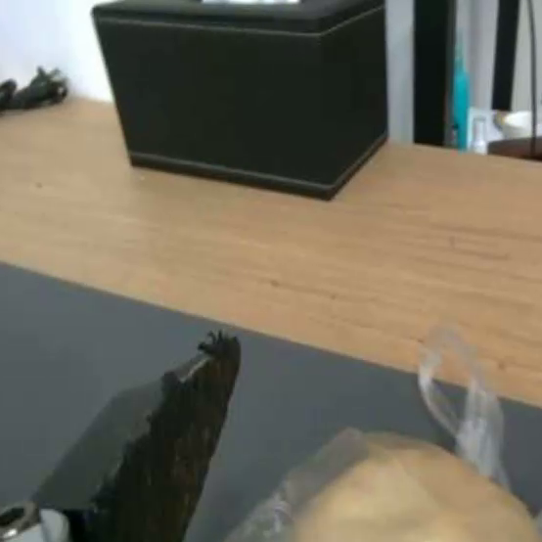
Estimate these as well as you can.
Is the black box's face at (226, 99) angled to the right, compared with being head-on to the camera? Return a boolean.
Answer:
false
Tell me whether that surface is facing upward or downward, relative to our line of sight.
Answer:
down
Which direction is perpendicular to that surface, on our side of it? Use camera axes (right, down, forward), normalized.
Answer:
(-0.52, 0.46, -0.72)
